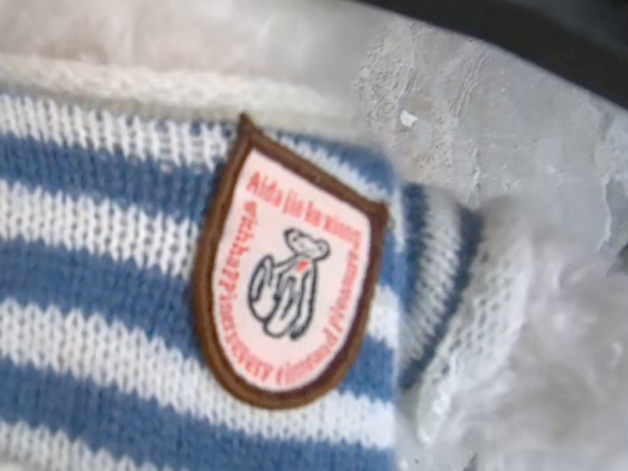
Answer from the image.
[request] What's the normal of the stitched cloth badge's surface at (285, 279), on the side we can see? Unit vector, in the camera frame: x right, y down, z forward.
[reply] (0.59, -0.06, -0.80)
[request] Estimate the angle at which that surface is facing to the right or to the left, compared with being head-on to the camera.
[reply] to the right by 34°
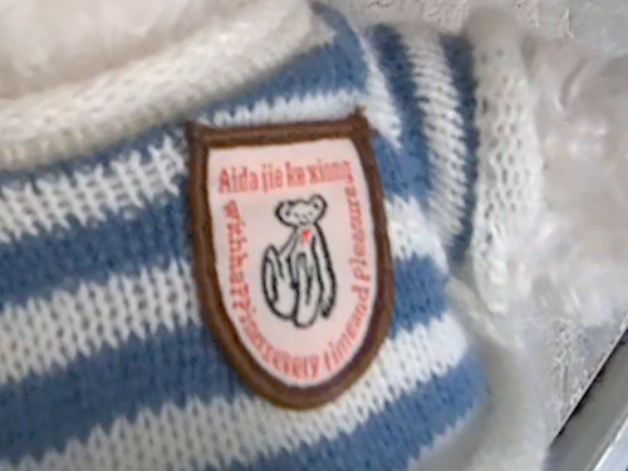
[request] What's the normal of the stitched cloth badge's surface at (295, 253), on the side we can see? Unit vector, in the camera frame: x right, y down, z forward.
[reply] (0.49, -0.10, -0.86)
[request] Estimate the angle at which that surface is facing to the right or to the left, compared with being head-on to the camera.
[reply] to the right by 29°
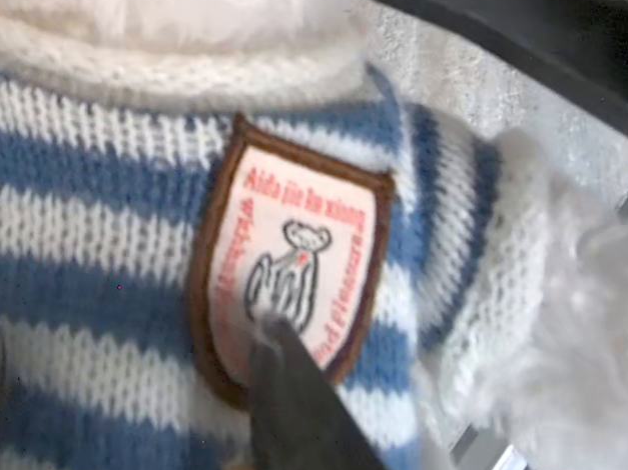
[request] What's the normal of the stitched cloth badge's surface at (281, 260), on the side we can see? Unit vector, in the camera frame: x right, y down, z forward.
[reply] (0.48, 0.17, -0.86)
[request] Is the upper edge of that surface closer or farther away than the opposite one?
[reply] closer
